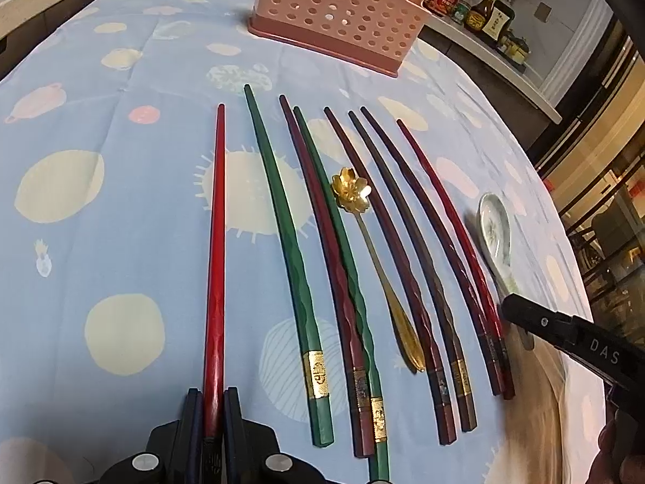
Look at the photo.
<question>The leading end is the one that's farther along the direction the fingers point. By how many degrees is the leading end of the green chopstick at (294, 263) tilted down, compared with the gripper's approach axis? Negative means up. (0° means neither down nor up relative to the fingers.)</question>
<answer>-53</answer>
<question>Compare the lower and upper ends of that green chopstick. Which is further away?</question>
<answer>The upper end</answer>
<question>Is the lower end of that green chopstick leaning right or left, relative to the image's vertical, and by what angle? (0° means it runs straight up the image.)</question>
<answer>Right by 12°</answer>
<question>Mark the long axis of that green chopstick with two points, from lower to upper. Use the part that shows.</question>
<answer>(324, 446) and (245, 84)</answer>
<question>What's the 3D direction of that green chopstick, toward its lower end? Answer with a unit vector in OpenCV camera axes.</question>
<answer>(0.23, 0.84, -0.50)</answer>
